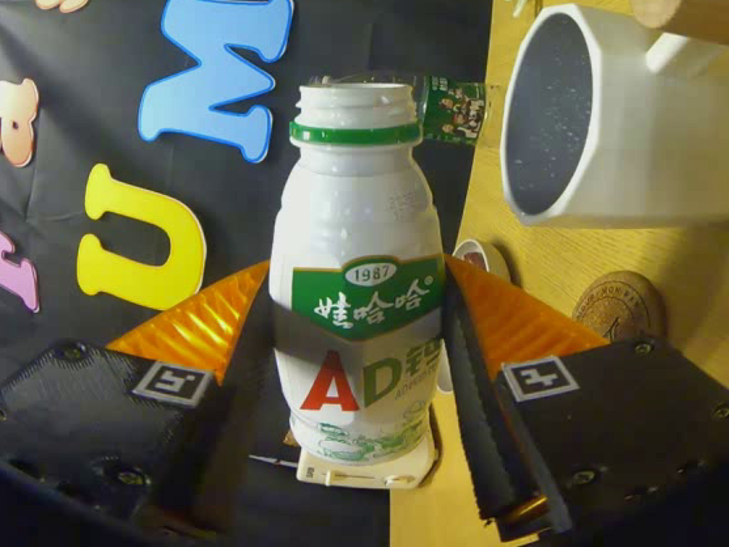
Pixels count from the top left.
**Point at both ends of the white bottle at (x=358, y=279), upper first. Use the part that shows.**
(x=360, y=84) and (x=358, y=465)

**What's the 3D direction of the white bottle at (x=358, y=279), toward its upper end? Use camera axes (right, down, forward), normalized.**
[0.01, -0.94, -0.34]

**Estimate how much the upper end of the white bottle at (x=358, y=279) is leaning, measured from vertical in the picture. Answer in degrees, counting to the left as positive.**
0

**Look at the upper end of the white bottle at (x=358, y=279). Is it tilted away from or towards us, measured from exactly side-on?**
Towards us.

